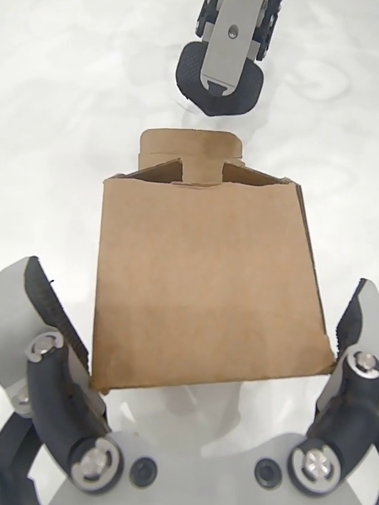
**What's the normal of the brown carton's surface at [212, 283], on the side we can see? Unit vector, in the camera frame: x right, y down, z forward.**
[0.04, -0.44, -0.90]

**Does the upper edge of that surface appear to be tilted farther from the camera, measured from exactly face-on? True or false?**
True.

